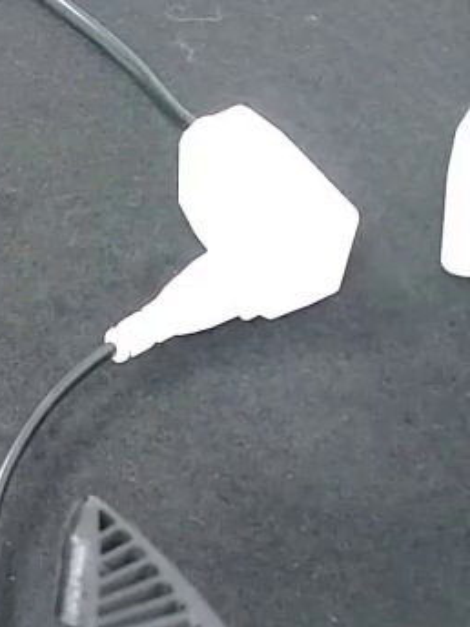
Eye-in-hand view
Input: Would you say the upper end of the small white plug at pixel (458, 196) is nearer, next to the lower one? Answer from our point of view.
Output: No.
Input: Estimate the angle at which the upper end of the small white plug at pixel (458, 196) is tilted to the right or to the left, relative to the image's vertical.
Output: 3 degrees to the right.
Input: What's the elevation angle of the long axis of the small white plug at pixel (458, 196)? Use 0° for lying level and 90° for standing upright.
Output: 2 degrees.
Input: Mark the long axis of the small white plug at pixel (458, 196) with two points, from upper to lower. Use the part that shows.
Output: (462, 114) and (453, 276)
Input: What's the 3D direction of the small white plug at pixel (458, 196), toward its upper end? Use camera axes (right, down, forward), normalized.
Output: [0.12, -0.84, 0.53]
